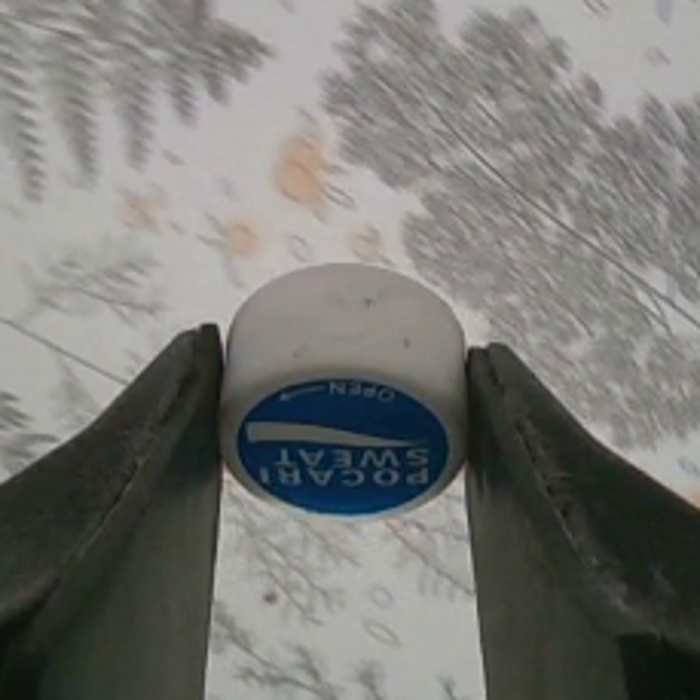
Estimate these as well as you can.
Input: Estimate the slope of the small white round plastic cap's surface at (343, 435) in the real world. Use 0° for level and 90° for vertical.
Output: 30°
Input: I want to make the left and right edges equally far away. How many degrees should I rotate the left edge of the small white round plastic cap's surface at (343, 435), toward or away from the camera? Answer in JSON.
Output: {"turn": "toward", "degrees": 2}
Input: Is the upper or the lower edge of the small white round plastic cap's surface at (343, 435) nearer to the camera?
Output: the upper edge
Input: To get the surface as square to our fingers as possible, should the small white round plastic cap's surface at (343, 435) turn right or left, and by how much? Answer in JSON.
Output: {"turn": "right", "degrees": 1}
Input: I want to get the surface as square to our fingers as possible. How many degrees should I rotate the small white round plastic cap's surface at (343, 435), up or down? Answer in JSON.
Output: {"turn": "down", "degrees": 16}
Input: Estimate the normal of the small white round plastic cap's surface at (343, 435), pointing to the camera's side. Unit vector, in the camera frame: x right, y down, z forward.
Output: x=-0.02, y=0.65, z=-0.76
